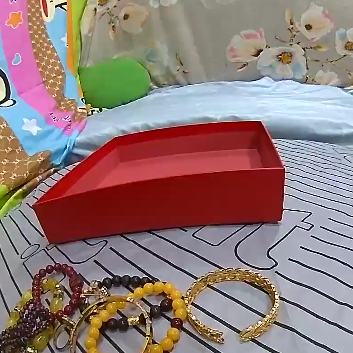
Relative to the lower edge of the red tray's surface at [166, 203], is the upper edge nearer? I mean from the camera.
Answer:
Yes.
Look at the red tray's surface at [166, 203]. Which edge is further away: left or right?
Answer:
The left edge.
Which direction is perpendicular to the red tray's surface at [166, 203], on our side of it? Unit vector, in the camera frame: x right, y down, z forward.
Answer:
(-0.16, 0.40, -0.90)
